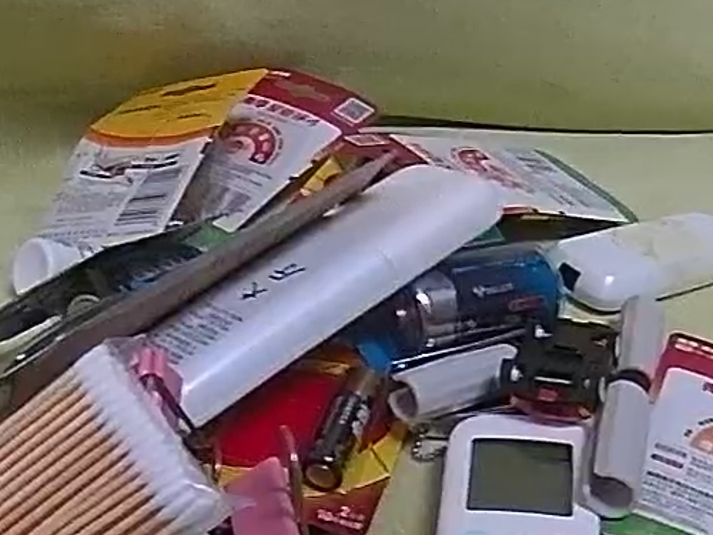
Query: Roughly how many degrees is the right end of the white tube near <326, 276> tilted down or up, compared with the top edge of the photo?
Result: 34° up.
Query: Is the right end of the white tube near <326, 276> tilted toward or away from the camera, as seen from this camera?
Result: Away from the camera.
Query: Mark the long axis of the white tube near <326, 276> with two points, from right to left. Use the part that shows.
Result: <490, 169> and <165, 390>
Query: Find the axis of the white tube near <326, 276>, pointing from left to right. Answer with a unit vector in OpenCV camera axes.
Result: [0.70, -0.50, 0.51]
